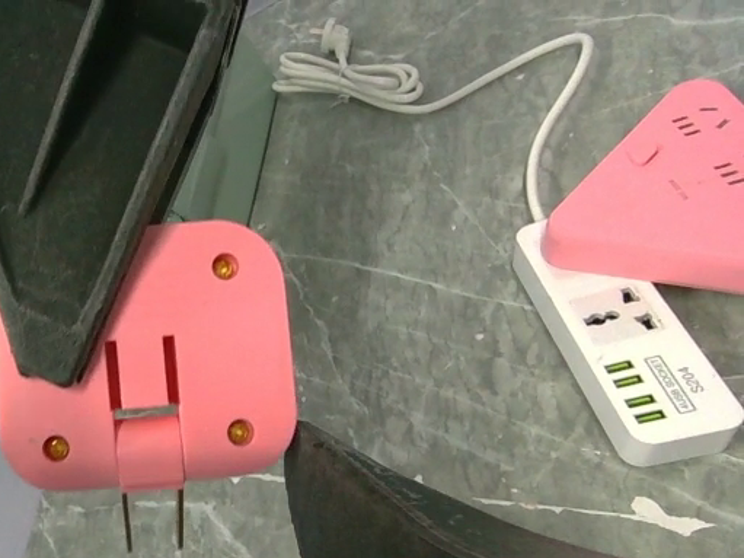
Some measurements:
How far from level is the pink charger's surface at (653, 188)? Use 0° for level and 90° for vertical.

20°

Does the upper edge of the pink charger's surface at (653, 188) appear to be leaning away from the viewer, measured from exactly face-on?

yes

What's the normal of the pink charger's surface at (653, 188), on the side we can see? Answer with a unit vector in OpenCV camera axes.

[-0.13, -0.55, -0.82]

